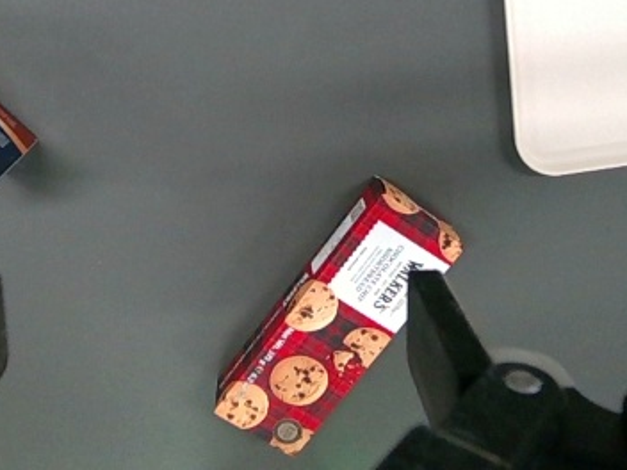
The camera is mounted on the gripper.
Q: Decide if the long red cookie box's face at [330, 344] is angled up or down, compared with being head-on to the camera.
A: Down
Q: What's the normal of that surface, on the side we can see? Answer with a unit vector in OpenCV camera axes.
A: [0.04, 0.47, -0.88]
